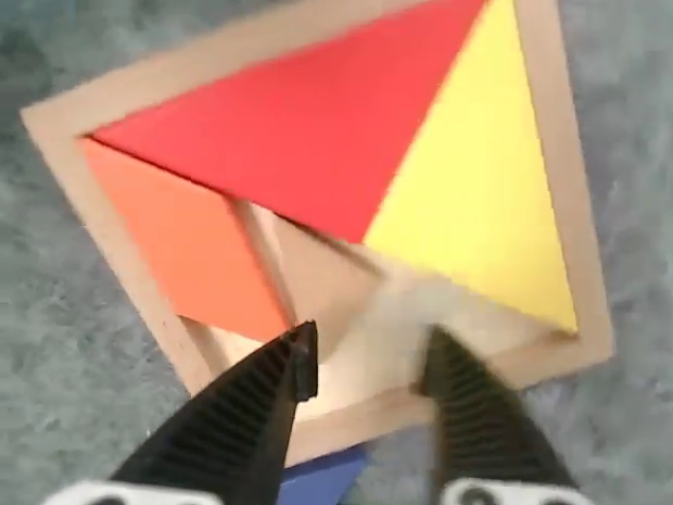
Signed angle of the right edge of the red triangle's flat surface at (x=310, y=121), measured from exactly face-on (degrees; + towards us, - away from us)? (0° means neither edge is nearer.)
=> 0
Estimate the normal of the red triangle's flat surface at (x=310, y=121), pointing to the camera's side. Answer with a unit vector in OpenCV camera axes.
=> [0.05, 0.33, -0.94]
